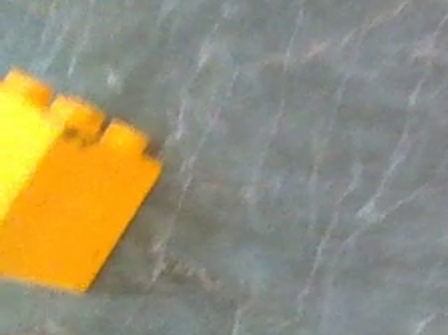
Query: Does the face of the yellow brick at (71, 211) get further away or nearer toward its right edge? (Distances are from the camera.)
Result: Further away.
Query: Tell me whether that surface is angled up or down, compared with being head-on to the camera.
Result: Down.
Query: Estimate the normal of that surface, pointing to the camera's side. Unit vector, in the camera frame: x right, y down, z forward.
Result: (0.64, 0.39, -0.66)
